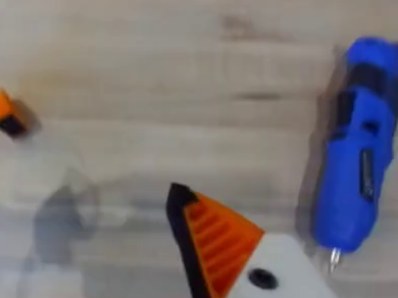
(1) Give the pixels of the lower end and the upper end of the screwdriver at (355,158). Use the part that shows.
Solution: (335,272) and (375,37)
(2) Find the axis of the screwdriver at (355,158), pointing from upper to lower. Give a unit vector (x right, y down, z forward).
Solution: x=-0.18, y=0.96, z=-0.23
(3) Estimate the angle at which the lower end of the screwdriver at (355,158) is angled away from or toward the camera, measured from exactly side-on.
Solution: 15 degrees toward the camera.
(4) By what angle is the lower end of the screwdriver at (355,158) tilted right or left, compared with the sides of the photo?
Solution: 10 degrees left.
